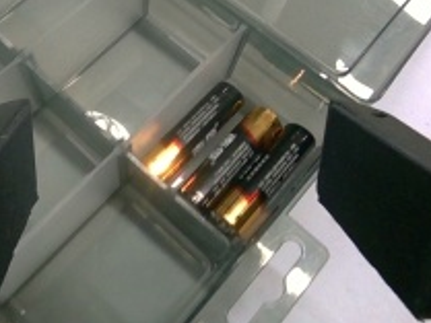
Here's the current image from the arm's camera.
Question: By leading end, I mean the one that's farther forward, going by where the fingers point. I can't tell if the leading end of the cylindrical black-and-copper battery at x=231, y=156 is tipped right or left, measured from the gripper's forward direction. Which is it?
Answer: right

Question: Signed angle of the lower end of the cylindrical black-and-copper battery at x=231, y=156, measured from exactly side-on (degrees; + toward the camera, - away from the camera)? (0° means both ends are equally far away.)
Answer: 22

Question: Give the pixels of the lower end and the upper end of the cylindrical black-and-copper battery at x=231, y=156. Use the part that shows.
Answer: x=189, y=199 and x=274, y=112

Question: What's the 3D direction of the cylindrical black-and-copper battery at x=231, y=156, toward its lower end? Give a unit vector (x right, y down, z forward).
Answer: [-0.66, 0.67, -0.33]

